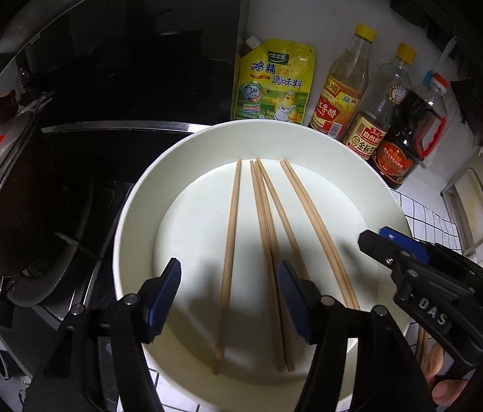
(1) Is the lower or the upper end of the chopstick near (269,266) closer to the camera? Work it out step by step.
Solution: Ends: upper (250,161); lower (280,371)
Axis, lower to upper (right, down, forward): x=-0.11, y=-0.86, z=0.51
Result: lower
